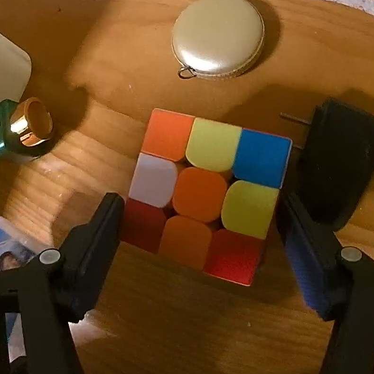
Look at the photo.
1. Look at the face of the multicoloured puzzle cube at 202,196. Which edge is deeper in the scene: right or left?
Left
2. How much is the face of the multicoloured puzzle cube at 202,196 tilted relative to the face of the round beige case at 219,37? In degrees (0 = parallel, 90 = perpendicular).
3 degrees
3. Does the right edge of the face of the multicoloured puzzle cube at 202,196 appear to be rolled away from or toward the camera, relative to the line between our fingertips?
Toward
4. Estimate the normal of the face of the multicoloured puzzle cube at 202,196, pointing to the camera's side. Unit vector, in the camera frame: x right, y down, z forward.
x=-0.27, y=0.01, z=-0.96
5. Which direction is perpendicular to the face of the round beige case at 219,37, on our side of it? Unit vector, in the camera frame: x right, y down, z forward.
x=-0.31, y=0.02, z=-0.95
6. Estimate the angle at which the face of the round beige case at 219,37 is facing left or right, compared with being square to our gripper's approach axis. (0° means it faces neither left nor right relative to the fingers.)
17 degrees left
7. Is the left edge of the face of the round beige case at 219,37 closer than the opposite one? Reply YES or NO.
NO
